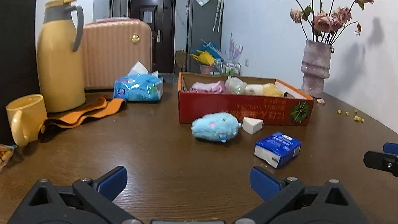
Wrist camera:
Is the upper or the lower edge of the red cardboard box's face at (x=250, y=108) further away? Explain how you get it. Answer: Normal (right, down, forward): x=0.07, y=0.40, z=-0.91
Result: the lower edge
